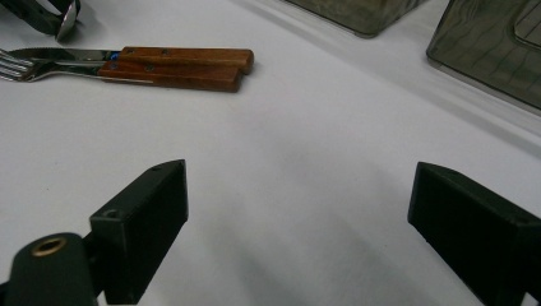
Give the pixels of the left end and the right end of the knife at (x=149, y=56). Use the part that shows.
(x=10, y=55) and (x=253, y=57)

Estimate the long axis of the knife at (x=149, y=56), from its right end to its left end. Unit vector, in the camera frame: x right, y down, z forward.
(-0.98, -0.08, 0.20)

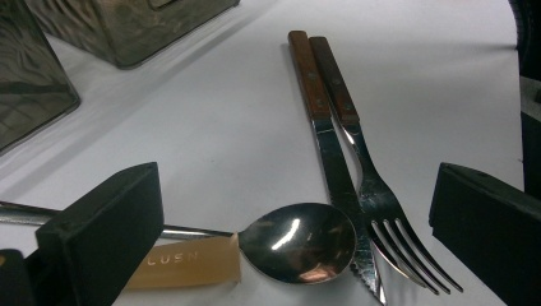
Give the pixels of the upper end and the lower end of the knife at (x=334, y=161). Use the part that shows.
(x=292, y=31) and (x=380, y=305)

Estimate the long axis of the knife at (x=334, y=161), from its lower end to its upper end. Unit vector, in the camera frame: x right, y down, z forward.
(-0.13, -0.81, 0.57)

